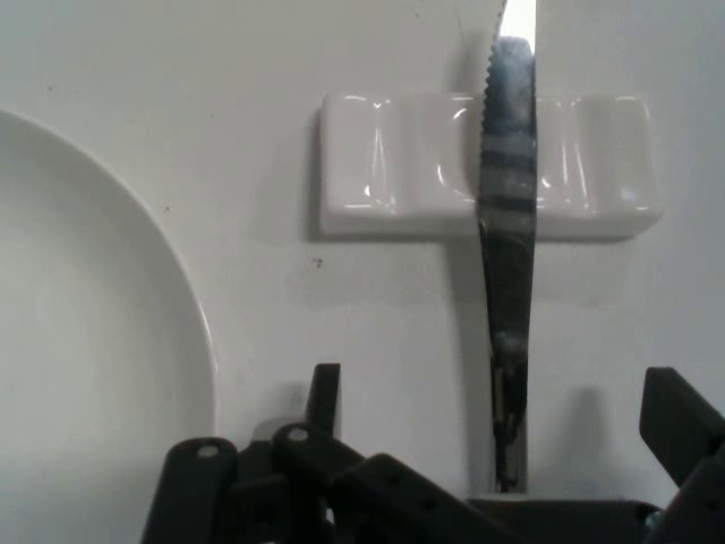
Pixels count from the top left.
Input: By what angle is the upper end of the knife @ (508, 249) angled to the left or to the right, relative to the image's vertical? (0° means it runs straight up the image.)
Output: 0°.
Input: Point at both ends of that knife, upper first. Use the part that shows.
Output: (510, 0) and (508, 492)
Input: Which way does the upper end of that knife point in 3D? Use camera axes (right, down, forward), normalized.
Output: x=0.00, y=-1.00, z=-0.02
